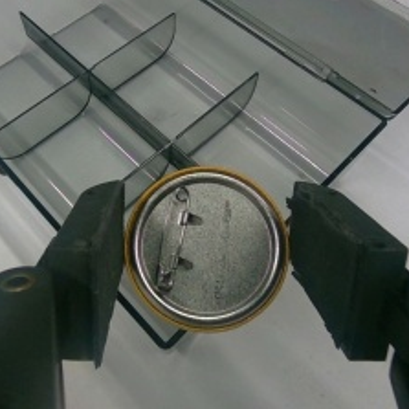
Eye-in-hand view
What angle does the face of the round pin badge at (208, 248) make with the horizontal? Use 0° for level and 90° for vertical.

13 degrees.

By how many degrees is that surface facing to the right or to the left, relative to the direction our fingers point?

Left by 1 degree.

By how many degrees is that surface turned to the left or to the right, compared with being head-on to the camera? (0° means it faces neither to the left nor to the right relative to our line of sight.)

Right by 5 degrees.

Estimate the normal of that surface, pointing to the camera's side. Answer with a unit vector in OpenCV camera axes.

(0.08, -0.20, -0.98)

